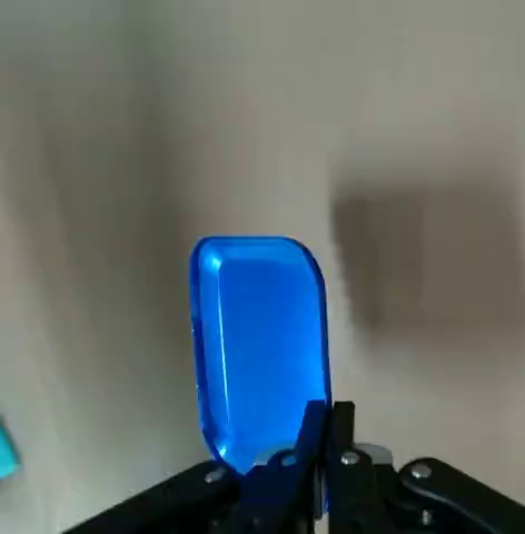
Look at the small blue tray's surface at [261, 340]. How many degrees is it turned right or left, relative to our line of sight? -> 18° left.
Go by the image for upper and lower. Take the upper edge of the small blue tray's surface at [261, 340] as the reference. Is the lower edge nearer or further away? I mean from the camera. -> Further away.
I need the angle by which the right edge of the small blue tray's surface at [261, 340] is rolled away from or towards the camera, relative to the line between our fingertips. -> 5° towards the camera.
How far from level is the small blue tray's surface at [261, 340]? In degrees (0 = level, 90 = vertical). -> 29°.
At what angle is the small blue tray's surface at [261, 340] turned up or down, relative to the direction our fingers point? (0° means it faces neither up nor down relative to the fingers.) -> 1° down.
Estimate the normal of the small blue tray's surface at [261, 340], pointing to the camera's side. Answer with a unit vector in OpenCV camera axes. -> (-0.30, 0.13, -0.94)
